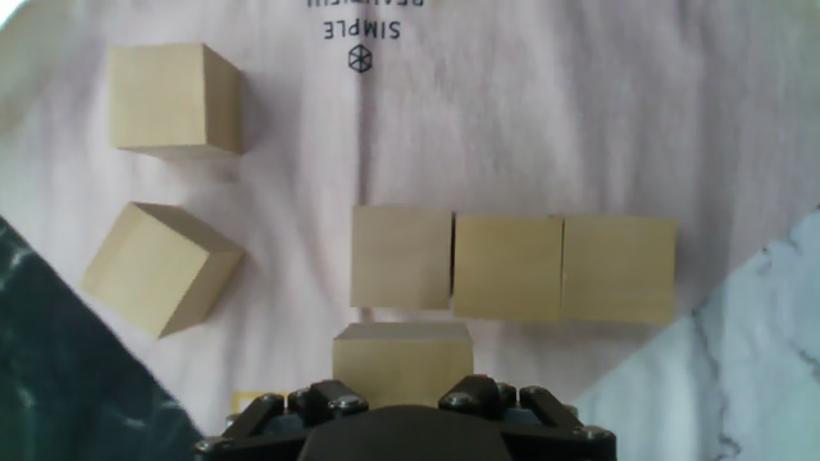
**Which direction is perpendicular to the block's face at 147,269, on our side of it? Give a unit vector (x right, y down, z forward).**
[-0.05, -0.02, -1.00]

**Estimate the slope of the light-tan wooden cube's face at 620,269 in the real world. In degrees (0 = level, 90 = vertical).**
2°

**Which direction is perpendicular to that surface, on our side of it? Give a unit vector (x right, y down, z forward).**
[-0.05, -0.02, -1.00]

